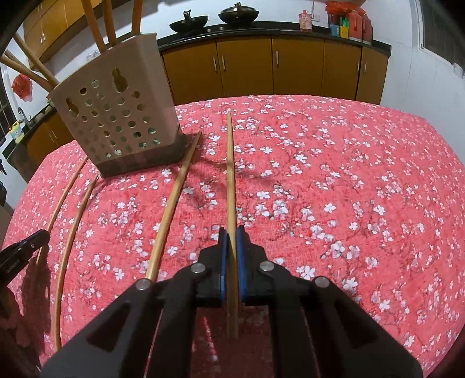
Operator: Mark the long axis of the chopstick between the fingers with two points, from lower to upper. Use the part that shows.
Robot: [234, 338] and [229, 112]
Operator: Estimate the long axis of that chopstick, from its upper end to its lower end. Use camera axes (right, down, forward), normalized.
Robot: (0.02, 0.76, -0.65)
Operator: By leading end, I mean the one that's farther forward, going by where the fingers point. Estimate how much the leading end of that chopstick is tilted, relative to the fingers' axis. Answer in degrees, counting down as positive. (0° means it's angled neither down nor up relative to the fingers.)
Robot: -35
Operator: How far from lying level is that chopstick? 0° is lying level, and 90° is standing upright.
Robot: 0 deg
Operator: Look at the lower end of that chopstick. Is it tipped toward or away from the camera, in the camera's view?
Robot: toward the camera
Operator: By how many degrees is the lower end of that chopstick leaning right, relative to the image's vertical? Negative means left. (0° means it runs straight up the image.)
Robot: 1
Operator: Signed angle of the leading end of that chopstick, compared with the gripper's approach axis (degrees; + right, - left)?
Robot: -1
